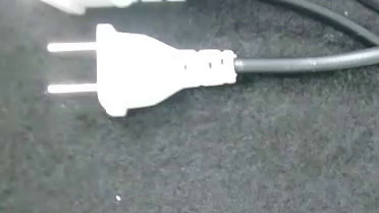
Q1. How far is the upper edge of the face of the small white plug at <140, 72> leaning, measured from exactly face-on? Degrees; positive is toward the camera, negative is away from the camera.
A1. -11

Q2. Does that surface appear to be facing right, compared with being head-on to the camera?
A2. No

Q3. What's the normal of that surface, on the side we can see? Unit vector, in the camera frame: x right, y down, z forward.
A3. [-0.09, -0.13, -0.99]

